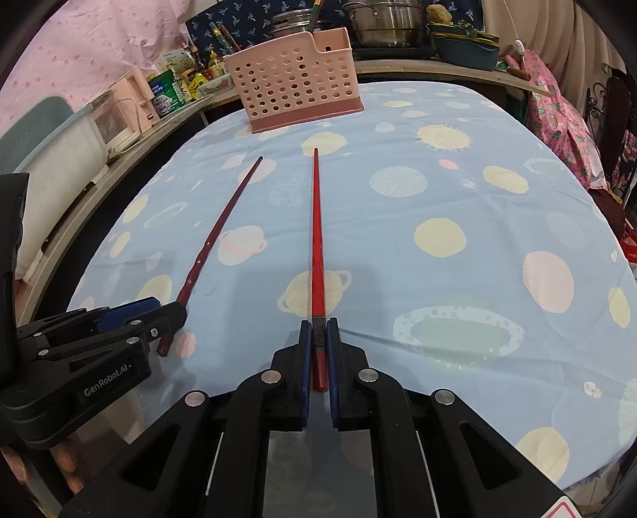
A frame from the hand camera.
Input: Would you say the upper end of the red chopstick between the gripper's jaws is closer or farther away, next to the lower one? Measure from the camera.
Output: Farther away
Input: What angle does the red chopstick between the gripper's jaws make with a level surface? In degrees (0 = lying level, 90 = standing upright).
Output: 2 deg
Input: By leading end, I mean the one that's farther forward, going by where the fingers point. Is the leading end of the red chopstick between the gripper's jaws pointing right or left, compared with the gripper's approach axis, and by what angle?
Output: Left by 2 deg
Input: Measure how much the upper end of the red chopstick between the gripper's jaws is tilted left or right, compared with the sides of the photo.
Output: Left by 1 deg
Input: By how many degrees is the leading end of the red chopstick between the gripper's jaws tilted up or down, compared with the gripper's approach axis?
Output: Up by 36 deg
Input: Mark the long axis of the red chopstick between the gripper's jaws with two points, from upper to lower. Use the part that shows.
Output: (315,148) and (320,391)
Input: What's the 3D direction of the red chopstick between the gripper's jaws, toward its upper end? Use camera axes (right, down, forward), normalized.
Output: x=-0.02, y=-0.75, z=0.66
